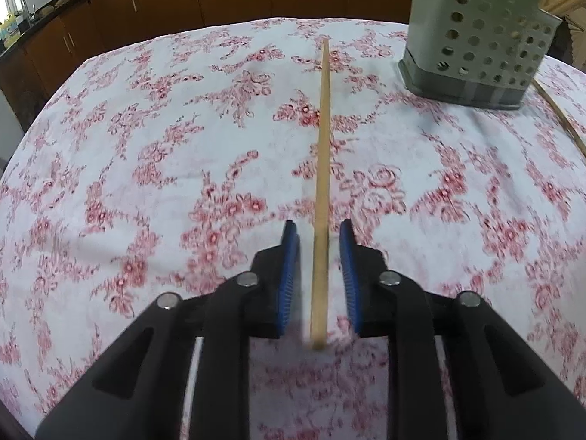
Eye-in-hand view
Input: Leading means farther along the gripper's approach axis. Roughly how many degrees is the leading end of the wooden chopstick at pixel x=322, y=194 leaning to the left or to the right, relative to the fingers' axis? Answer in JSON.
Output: {"direction": "right", "degrees": 2}
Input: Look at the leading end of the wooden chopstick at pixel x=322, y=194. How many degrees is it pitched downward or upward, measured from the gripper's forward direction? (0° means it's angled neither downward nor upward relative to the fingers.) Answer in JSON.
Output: {"direction": "up", "degrees": 36}
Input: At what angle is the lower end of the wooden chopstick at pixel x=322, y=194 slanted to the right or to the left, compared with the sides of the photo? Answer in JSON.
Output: {"direction": "left", "degrees": 2}
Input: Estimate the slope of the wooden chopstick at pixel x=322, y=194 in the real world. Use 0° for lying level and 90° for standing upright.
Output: 0 degrees
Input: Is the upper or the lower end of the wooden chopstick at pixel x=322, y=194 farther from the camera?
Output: the upper end
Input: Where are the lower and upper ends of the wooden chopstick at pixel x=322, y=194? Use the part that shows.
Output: x=317, y=349 and x=326, y=38
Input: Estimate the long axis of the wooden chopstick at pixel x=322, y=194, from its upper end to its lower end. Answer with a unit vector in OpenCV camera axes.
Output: (-0.08, 0.89, -0.45)
